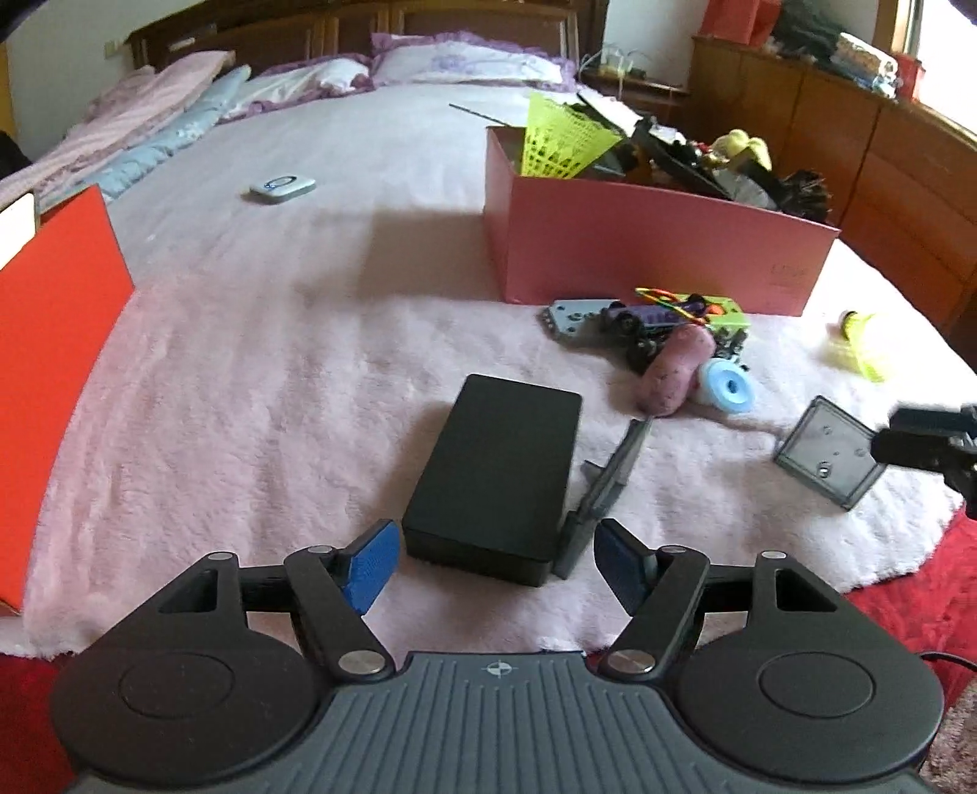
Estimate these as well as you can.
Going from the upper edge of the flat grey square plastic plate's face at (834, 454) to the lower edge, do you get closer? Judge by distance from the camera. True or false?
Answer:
false
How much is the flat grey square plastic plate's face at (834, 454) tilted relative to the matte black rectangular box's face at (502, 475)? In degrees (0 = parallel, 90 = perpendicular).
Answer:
80°
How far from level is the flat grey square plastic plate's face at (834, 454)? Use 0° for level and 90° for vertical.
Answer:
81°
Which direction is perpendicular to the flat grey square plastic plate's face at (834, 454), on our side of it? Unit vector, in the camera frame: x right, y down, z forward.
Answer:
(-0.68, 0.38, -0.63)
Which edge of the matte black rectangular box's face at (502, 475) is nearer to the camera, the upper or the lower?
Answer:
lower
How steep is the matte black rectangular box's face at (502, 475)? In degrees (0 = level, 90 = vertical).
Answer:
1°
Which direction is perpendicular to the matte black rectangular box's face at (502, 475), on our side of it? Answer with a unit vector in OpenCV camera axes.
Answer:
(0.01, -0.71, -0.71)
